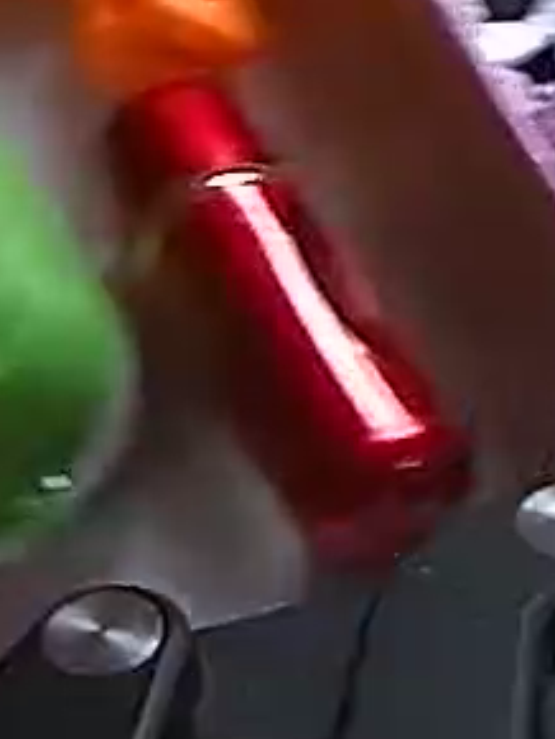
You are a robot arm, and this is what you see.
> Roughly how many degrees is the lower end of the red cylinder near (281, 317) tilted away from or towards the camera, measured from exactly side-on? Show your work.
Ends: lower (415, 542); upper (161, 85)
Axis, upper to lower (right, down, forward): x=0.43, y=0.79, z=-0.43
Result: 28° towards.
